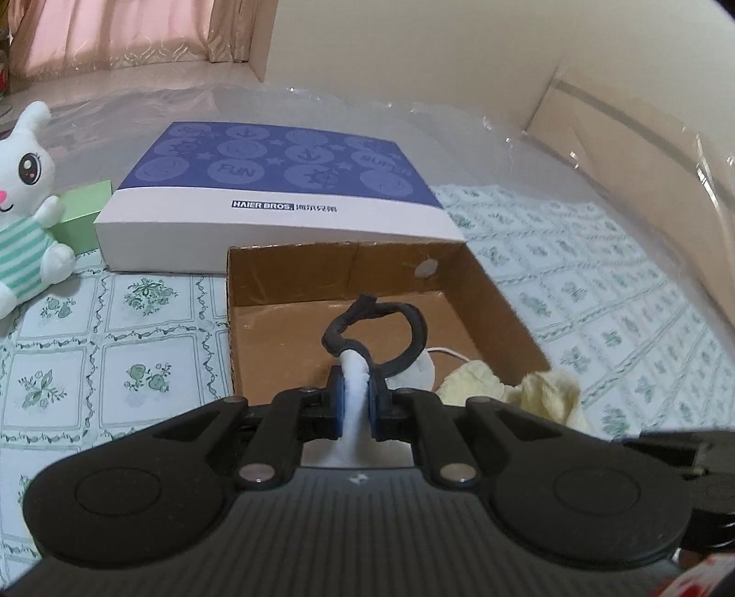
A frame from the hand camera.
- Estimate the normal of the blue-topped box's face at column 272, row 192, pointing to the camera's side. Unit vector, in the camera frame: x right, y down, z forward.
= x=0.23, y=-0.69, z=-0.69
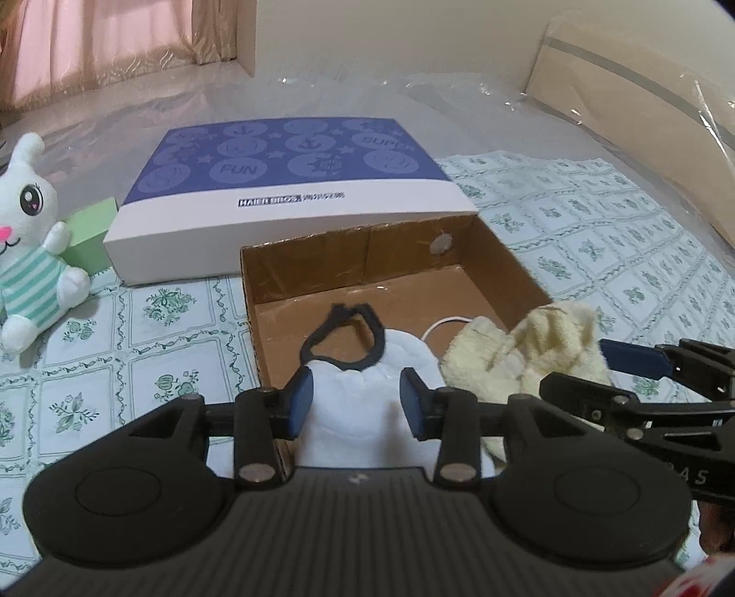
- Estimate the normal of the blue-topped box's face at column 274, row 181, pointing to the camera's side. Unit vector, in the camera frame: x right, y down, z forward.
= x=0.11, y=-0.66, z=-0.74
